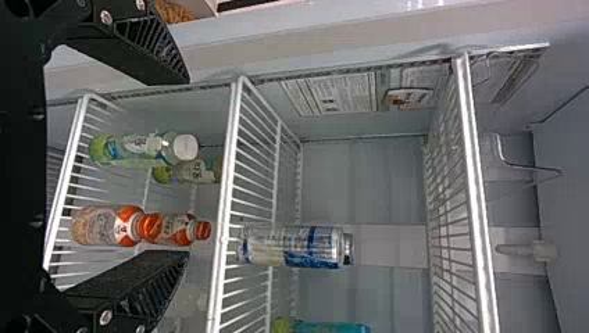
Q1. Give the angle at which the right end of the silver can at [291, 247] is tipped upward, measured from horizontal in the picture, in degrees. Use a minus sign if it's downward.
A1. -2

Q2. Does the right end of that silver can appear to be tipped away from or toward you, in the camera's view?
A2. Toward me

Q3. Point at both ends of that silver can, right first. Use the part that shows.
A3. [345, 248] and [238, 245]

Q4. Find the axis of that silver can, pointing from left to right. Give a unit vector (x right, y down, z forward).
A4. (0.96, -0.04, -0.27)

